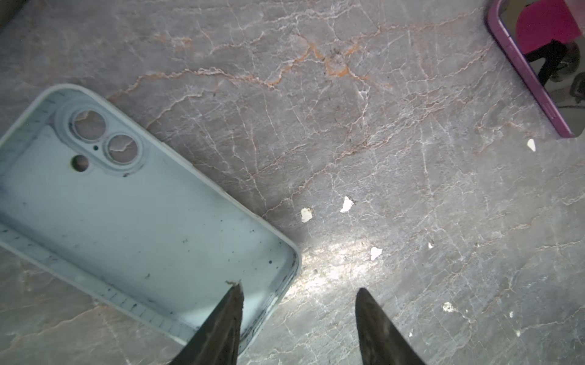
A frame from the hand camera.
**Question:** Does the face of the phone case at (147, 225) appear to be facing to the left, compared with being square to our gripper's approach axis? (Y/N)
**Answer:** N

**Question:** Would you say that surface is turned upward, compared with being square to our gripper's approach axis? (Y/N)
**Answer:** Y

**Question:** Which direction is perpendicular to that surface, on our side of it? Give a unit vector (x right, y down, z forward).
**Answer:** x=0.22, y=0.03, z=-0.97

